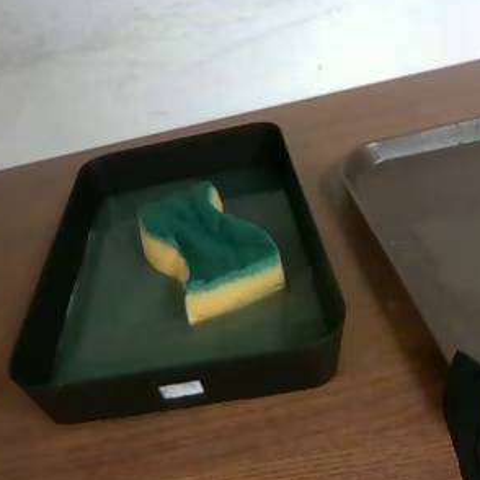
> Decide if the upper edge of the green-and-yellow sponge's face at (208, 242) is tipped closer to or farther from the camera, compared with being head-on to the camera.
Farther
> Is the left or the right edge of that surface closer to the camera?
Right
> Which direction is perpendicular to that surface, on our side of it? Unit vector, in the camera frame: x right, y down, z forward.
[-0.21, -0.75, -0.63]
